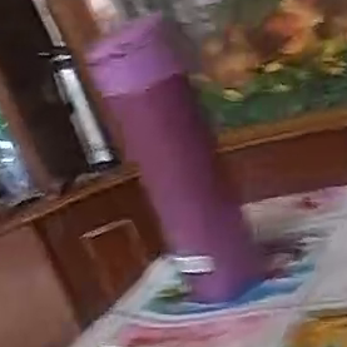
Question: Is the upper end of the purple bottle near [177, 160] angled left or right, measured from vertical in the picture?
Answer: left

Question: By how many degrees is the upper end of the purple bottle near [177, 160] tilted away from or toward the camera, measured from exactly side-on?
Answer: 8° toward the camera

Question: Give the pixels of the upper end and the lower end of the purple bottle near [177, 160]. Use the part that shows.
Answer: [120, 24] and [231, 300]

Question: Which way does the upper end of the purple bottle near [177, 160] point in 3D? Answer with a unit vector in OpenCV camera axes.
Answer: [-0.35, -0.93, -0.15]

